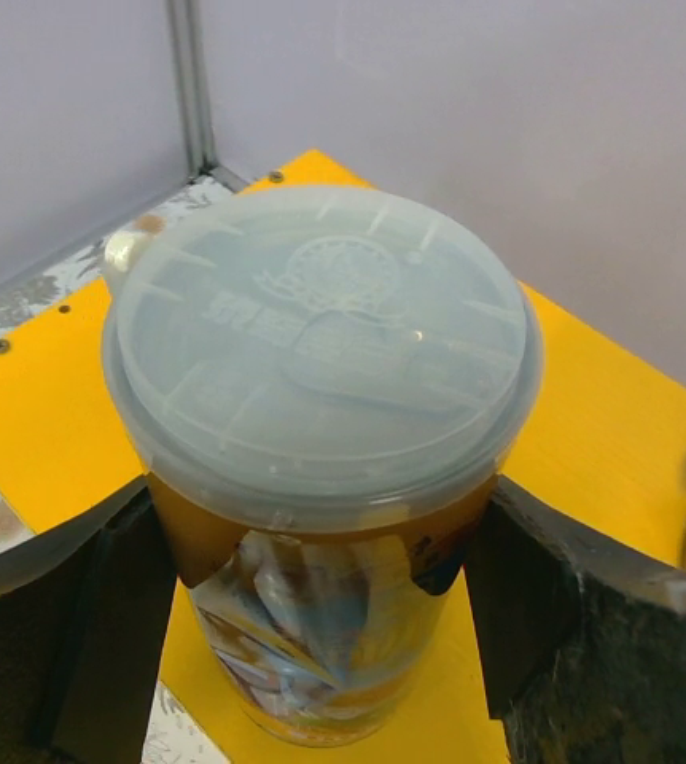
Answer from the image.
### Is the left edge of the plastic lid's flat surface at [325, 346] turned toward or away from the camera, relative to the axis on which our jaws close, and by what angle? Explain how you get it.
Normal (right, down, forward): (0.06, -0.61, -0.79)
Line between the fingertips: (1.00, 0.00, 0.02)
Result: toward by 2°

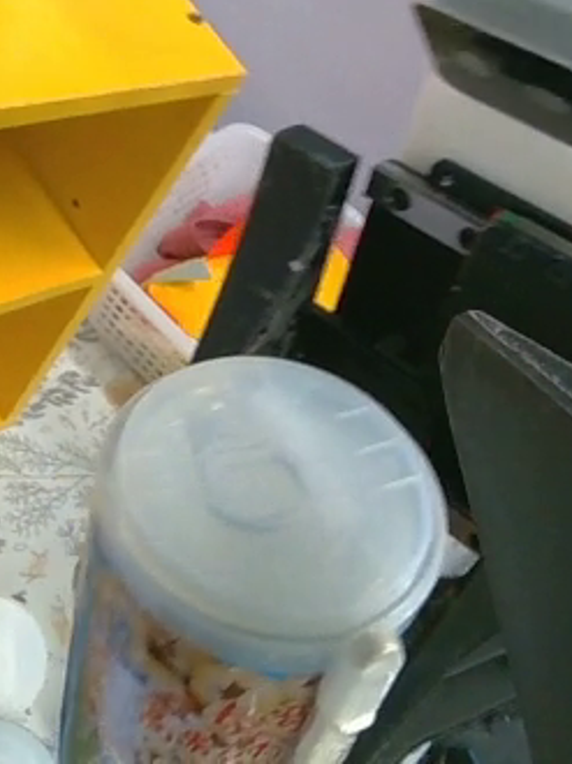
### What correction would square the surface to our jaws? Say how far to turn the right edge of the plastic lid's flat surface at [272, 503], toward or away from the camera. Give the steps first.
Normal (right, down, forward): (0.21, -0.69, -0.69)
Line between the fingertips: (1.00, -0.01, 0.10)
Result: turn it toward the camera by 8°

